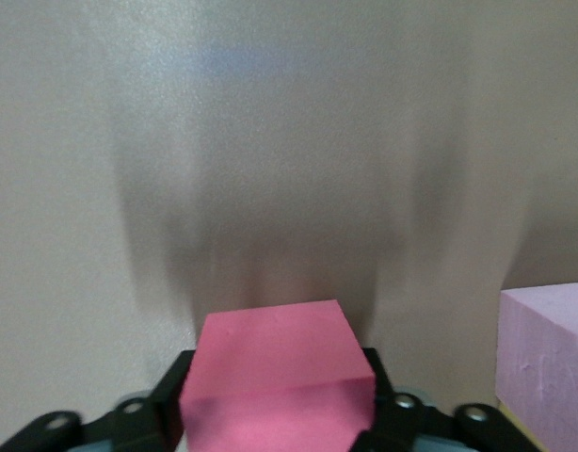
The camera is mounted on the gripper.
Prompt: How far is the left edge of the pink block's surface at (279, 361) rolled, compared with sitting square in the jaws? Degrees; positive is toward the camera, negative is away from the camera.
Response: -2

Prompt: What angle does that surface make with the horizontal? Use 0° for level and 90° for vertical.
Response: 89°

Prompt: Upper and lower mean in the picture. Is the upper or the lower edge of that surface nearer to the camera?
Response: lower

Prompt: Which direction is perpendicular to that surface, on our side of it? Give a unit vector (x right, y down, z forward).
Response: x=-0.06, y=-0.98, z=-0.21

